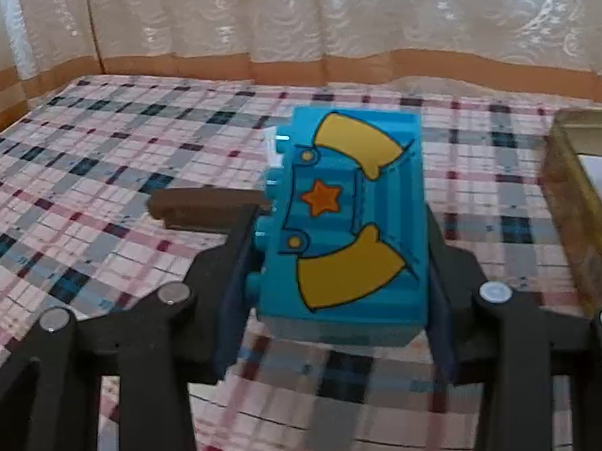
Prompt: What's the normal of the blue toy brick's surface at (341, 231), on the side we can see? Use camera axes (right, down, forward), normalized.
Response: (-0.06, -0.43, -0.90)

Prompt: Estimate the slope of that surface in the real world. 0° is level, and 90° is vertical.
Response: 21°.

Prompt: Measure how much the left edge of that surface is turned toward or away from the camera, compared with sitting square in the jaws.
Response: Away from the camera by 1°.

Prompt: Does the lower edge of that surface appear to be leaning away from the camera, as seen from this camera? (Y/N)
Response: N

